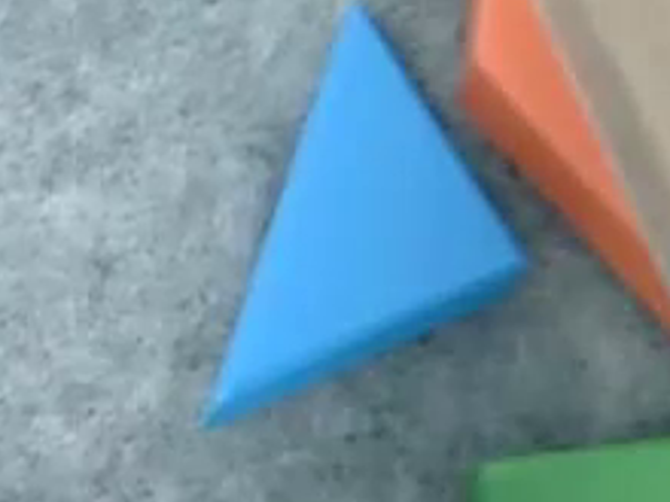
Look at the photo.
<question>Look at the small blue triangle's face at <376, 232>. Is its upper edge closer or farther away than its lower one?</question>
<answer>Farther away</answer>
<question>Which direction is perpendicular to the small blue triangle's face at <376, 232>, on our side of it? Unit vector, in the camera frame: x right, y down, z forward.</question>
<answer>x=-0.01, y=-0.30, z=-0.95</answer>
